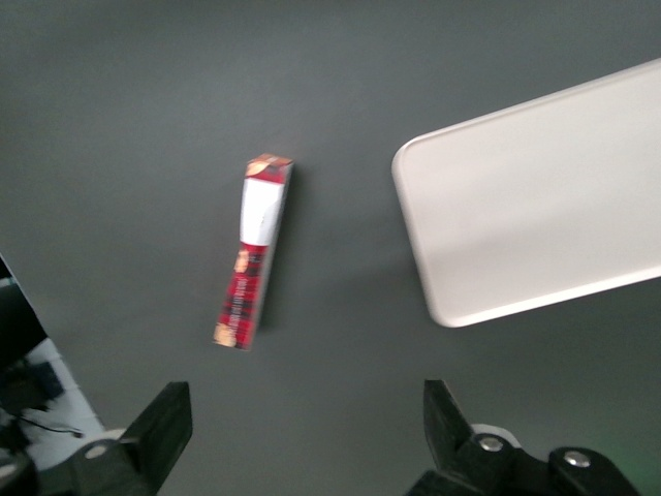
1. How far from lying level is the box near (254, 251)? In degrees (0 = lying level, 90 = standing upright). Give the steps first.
Ends: upper (275, 155); lower (234, 347)
Axis, lower to upper (right, down, forward): x=0.25, y=-0.93, z=-0.27
Up: x=-0.05, y=0.23, z=-0.97
Result: 2°
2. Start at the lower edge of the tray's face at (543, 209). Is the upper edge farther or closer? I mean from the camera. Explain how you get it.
Normal (right, down, forward): x=-0.06, y=0.26, z=-0.96
Result: closer
